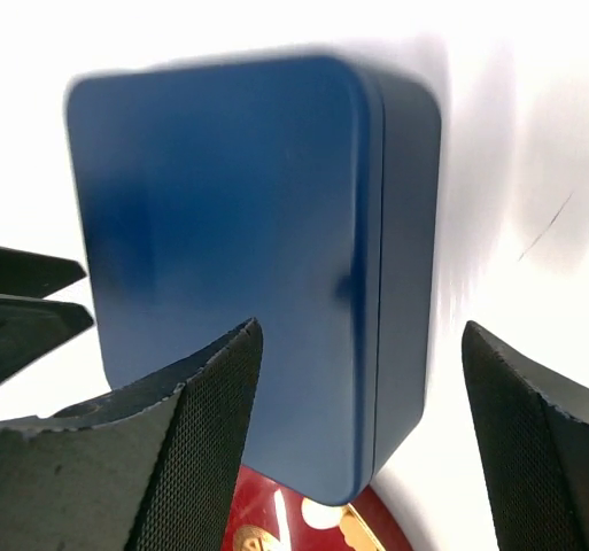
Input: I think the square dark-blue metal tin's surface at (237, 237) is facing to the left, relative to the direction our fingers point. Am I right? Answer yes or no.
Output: yes
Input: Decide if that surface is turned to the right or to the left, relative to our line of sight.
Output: to the left
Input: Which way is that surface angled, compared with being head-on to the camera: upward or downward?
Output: downward
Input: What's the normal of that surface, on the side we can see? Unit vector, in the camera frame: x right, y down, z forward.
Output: [-0.63, 0.22, -0.74]
